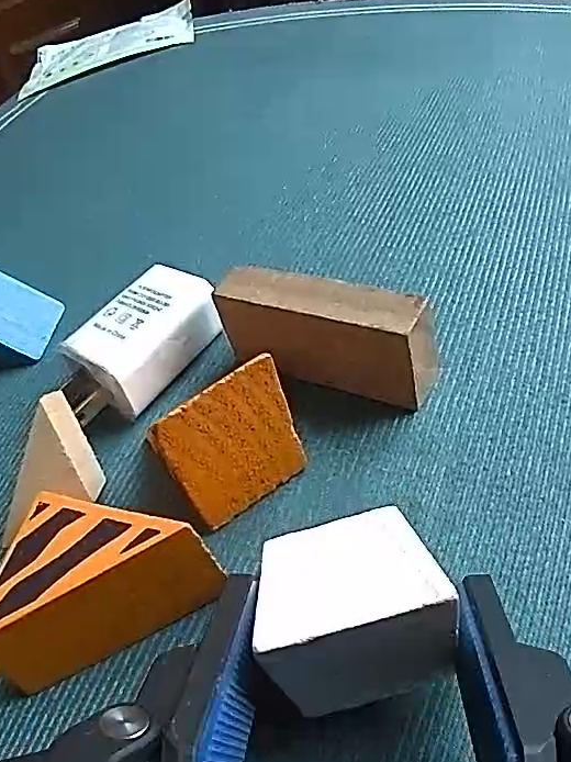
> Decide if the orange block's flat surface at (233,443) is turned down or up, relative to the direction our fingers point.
Down
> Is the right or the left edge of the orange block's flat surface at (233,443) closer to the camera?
The left edge
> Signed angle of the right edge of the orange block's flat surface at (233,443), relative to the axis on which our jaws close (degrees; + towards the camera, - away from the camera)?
-36
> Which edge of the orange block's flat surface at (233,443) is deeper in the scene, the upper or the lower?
The lower edge
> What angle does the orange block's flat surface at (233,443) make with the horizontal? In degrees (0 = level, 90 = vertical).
90°
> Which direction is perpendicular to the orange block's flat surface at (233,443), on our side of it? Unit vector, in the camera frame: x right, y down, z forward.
[0.52, 0.52, -0.68]
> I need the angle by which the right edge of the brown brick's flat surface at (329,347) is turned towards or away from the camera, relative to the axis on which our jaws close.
Towards the camera by 27°
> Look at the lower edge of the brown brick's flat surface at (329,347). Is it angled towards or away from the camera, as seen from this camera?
Away from the camera
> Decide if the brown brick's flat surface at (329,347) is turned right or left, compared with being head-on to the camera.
Left
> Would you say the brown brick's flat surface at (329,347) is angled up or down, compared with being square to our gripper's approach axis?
Down
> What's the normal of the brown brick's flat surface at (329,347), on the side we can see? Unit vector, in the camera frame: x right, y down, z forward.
[-0.52, 0.65, -0.56]
